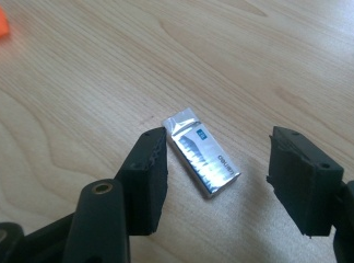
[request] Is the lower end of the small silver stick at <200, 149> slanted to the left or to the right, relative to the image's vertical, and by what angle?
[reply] To the right by 36 deg
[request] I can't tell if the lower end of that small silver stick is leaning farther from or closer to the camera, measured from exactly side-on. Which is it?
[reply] Closer to the camera
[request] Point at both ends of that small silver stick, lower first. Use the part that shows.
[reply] <226, 185> and <174, 114>
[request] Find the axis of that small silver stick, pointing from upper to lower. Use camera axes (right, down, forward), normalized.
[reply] x=0.53, y=0.75, z=-0.39
